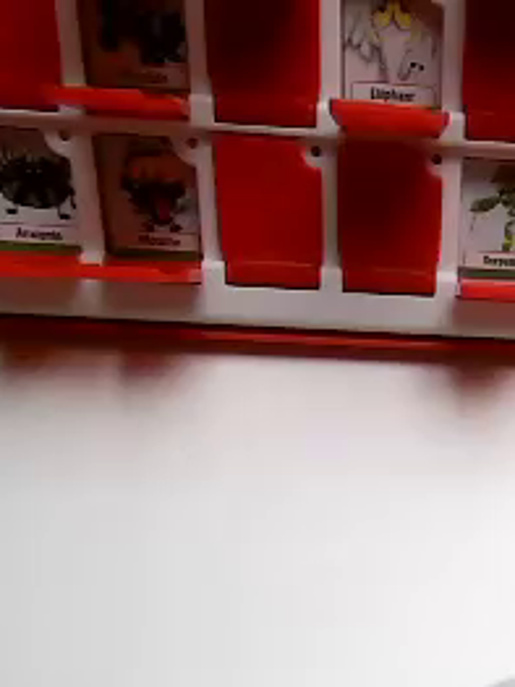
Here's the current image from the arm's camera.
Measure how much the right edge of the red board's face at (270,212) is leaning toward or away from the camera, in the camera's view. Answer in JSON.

{"direction": "toward", "degrees": 7}

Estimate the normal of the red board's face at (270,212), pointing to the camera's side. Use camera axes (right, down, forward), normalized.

[-0.14, 0.20, -0.97]

